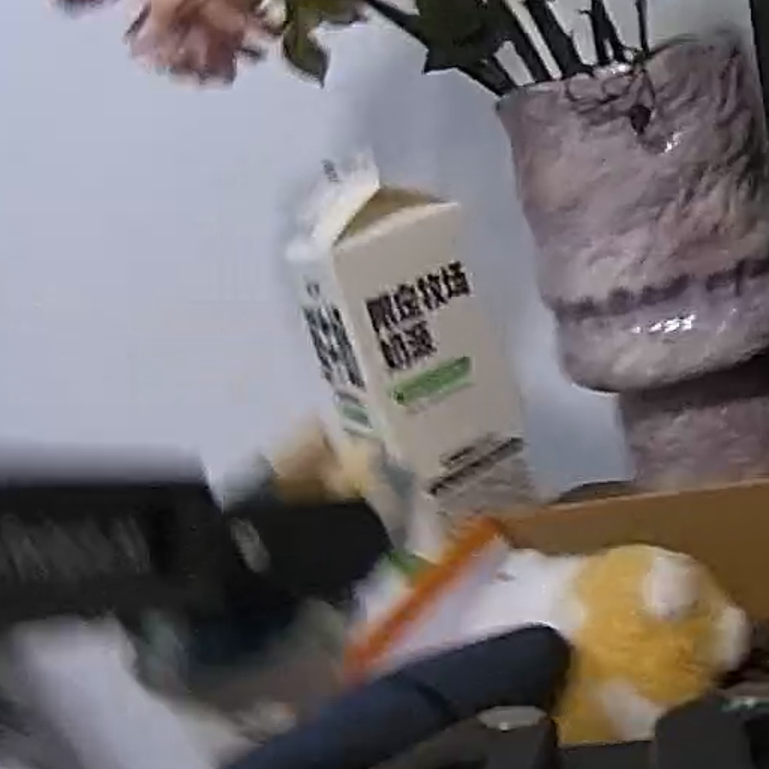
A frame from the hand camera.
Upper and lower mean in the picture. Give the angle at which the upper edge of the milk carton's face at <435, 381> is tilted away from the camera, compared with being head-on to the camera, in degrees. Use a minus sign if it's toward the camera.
-5
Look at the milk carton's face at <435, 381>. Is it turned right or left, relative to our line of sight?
Right
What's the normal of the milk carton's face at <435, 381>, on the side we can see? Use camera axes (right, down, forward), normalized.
[0.35, 0.08, -0.93]
